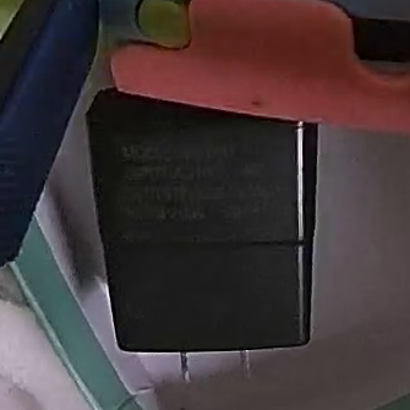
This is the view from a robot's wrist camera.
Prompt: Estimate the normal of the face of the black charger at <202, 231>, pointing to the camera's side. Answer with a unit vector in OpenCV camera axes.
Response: [-0.10, 0.46, -0.88]

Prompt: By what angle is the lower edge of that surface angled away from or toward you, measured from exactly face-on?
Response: Away from me by 30°

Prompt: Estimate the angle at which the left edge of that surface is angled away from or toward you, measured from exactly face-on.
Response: Away from me by 7°

